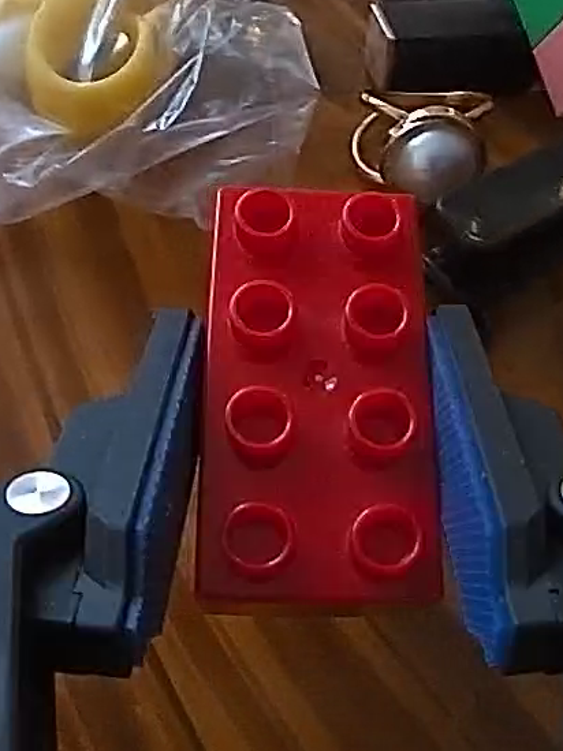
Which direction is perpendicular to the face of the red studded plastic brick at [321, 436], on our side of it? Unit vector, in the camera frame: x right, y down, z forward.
[0.04, -0.37, -0.93]

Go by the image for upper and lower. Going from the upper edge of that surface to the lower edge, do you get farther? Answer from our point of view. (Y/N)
N

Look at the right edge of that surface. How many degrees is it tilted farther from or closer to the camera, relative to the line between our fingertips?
farther from the camera by 3°

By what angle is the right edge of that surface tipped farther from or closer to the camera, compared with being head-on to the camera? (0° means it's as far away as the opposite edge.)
farther from the camera by 5°

